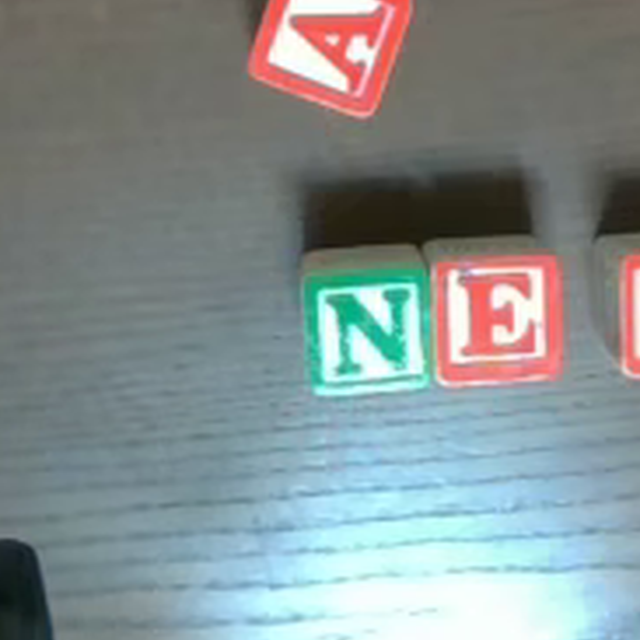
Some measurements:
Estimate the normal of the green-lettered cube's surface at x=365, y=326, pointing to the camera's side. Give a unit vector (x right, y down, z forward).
x=0.02, y=0.22, z=-0.97
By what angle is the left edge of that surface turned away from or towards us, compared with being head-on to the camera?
3° towards us
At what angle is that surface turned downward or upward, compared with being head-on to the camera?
13° downward
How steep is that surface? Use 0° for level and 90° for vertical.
1°
